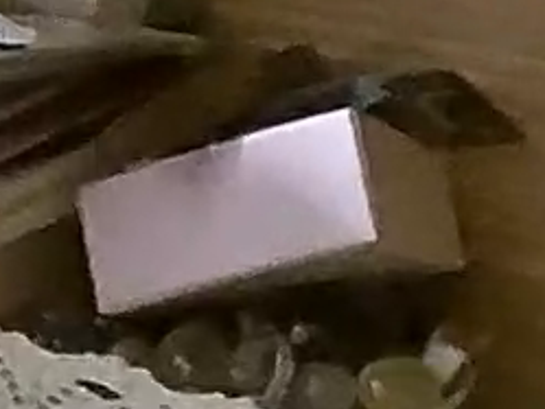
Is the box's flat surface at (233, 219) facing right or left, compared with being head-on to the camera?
Left
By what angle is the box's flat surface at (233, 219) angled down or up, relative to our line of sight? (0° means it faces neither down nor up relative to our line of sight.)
1° up
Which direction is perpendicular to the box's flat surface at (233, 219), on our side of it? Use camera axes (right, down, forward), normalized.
(-0.40, -0.04, -0.92)
